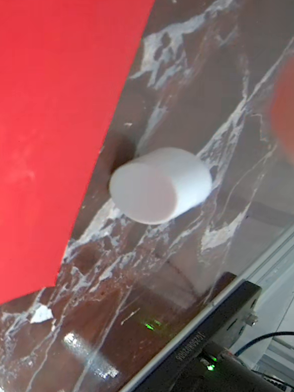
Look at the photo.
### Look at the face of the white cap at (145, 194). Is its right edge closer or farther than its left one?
Closer

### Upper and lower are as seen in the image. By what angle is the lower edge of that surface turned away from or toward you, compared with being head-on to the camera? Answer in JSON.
{"direction": "away", "degrees": 18}

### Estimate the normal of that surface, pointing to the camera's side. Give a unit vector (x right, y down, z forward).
(-0.42, 0.28, -0.86)

